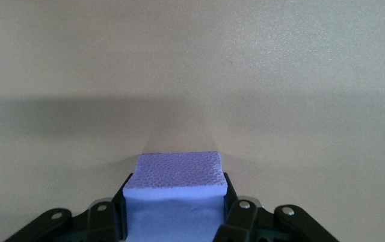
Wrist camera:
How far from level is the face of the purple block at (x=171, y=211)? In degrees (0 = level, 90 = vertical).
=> 2 degrees
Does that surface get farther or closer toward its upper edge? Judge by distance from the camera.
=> closer
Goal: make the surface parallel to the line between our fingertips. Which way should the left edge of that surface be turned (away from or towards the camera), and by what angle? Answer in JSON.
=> {"turn": "none", "degrees": 0}
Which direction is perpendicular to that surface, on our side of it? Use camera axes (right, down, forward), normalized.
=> [0.01, 0.16, -0.99]
